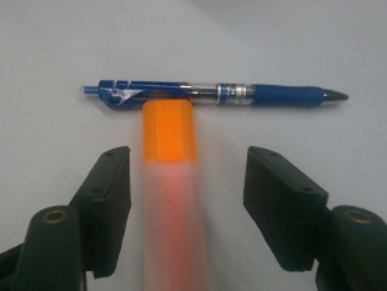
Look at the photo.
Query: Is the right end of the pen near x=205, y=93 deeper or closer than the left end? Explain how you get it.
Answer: Ends: right x=347, y=97; left x=83, y=90
Axis, left to right (right, down, forward): [0.99, 0.03, 0.12]
Result: Deeper.
